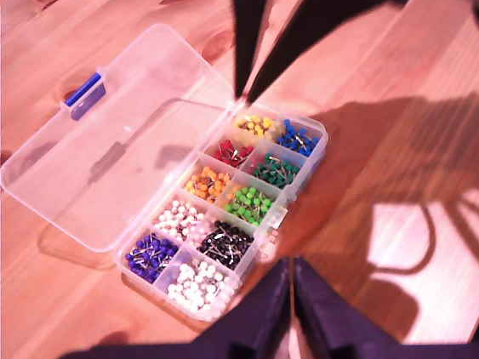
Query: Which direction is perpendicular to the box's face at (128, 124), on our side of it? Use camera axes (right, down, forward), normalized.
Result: (-0.23, -0.56, -0.80)
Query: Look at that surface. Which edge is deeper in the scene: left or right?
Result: The left edge
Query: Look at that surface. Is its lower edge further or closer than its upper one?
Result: Closer
